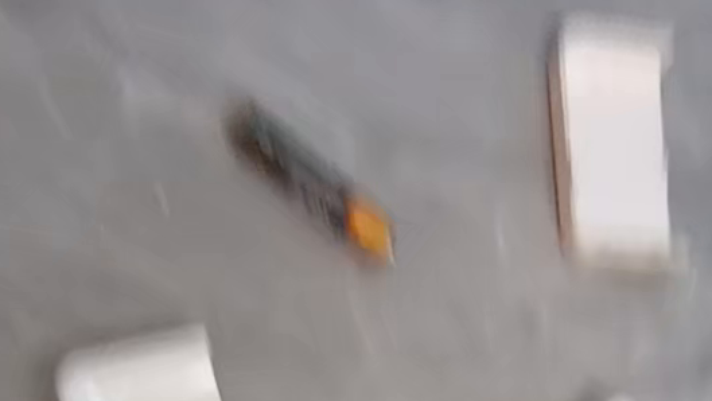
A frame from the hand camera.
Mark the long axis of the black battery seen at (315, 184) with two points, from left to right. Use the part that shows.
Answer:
(228, 111) and (395, 251)
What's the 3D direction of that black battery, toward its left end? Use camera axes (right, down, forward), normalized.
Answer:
[-0.82, -0.55, 0.14]
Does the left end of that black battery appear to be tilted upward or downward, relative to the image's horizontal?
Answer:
upward
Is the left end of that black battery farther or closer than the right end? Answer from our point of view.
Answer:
farther
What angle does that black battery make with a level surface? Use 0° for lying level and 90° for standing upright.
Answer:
4°
